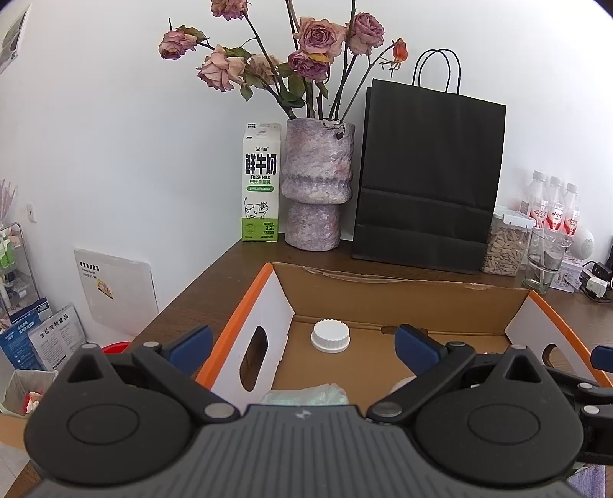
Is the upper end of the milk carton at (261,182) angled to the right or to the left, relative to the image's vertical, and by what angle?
to the right by 1°
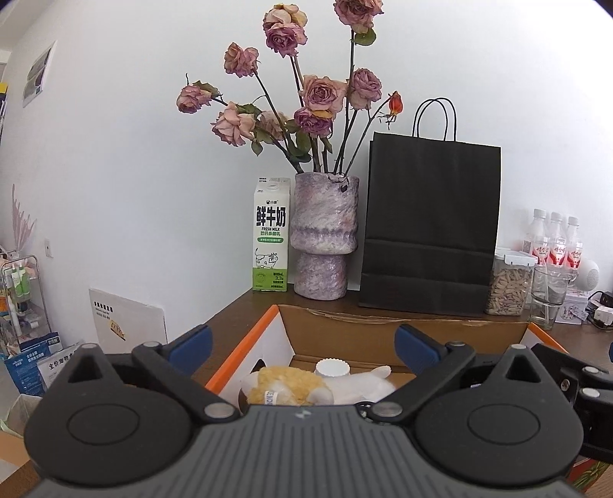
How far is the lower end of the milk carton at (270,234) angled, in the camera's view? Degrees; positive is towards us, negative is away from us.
-6
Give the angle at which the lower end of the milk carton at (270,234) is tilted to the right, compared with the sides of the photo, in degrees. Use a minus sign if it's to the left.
0
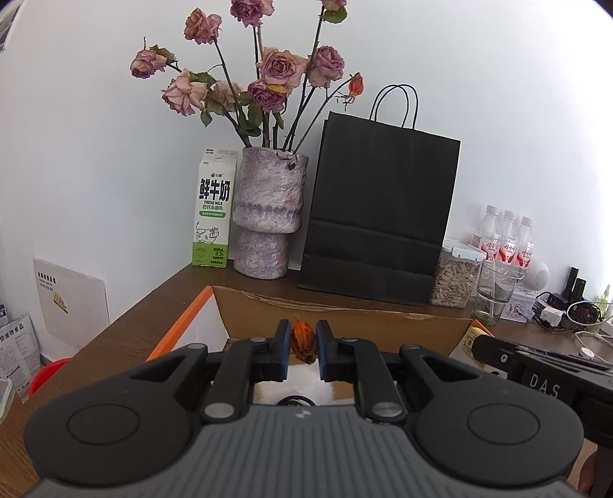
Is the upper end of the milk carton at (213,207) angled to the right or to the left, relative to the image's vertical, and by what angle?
to the right by 6°
